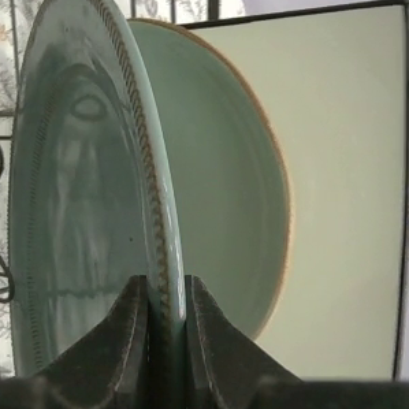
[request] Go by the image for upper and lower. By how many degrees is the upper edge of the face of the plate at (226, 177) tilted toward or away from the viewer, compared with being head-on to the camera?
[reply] Toward by 9°
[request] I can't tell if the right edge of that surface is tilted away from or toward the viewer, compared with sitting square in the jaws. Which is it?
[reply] Toward
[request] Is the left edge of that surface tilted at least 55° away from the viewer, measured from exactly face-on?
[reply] No
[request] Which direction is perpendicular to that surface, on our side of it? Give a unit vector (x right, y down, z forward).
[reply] x=-0.57, y=0.17, z=-0.80
